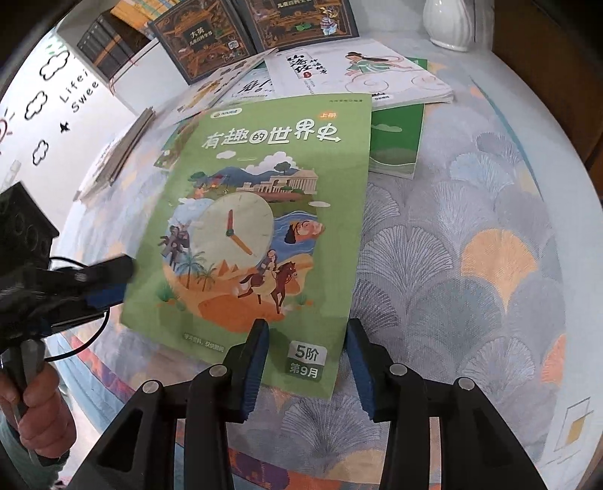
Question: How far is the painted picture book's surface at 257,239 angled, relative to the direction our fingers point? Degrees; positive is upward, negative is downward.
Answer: 29

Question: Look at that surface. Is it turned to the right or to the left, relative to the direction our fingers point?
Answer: left

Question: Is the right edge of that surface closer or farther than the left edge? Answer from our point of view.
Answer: closer

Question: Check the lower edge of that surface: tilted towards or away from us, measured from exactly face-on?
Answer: towards

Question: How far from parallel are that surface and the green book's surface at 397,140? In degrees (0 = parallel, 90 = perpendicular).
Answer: 2 deg

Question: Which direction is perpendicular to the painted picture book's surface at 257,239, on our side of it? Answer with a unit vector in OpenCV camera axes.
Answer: (-0.21, -0.33, -0.92)

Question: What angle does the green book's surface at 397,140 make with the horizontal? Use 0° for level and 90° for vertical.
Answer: 5 deg

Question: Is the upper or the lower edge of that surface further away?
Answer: upper

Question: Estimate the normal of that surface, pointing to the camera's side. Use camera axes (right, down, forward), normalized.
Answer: (-0.24, -0.34, -0.91)

